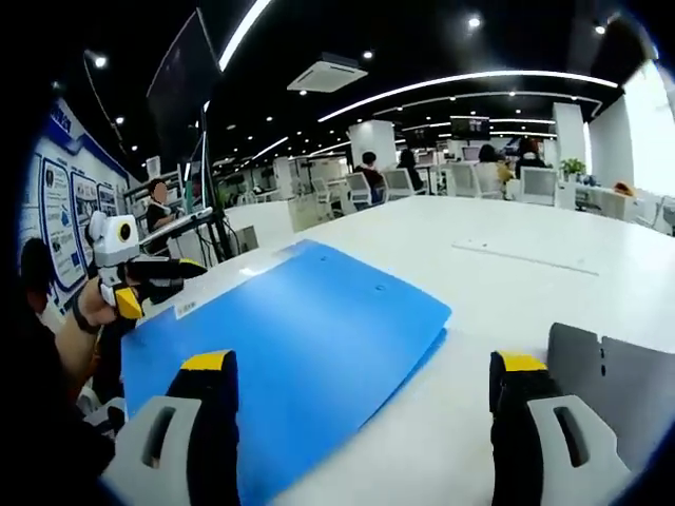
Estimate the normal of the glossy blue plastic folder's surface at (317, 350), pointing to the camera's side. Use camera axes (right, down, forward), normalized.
(-0.06, -0.80, -0.60)
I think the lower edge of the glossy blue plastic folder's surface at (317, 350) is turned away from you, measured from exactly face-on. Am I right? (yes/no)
no
